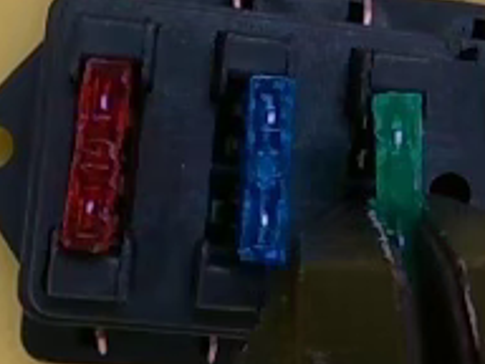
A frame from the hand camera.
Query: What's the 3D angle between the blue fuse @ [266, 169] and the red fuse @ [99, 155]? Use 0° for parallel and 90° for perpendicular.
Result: 4 deg
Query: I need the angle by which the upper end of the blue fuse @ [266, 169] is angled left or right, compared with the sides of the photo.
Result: right by 3 deg
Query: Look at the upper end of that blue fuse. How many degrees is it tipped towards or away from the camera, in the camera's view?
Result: 0 deg
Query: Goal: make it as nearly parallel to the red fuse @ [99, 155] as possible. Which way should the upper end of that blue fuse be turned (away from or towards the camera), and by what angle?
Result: turn it away from the camera by 2 deg
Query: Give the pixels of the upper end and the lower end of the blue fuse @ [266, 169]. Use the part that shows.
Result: [271, 76] and [260, 262]
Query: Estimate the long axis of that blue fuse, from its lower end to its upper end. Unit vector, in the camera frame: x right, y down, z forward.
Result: x=0.06, y=-1.00, z=-0.01
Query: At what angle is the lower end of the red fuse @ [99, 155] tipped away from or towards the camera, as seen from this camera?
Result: towards the camera by 3 deg
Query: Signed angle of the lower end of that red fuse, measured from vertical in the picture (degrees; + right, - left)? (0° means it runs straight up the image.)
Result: -7
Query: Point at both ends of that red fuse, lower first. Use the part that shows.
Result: [87, 253] and [111, 59]
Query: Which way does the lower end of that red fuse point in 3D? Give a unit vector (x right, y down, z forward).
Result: x=-0.11, y=0.99, z=-0.03
